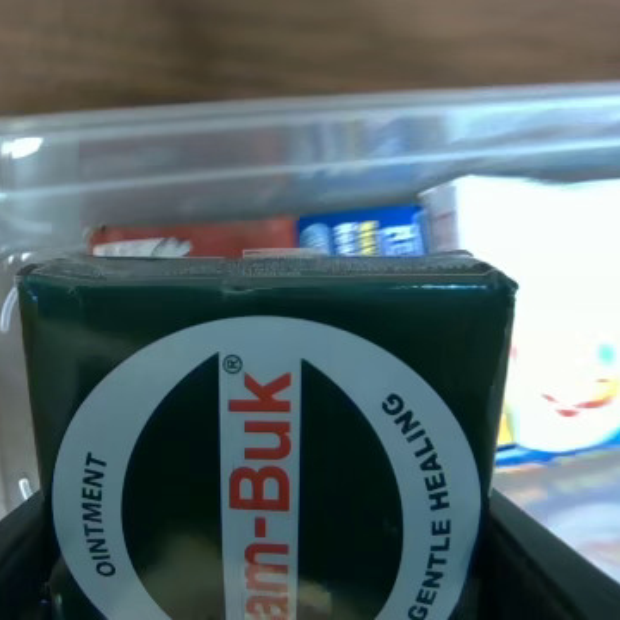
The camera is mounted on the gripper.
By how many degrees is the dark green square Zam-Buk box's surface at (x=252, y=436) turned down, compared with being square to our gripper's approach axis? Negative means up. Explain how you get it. Normal (right, down, forward): x=0.06, y=0.19, z=-0.98
Fingers: x=-0.09, y=-0.44, z=0.89
Result: -15
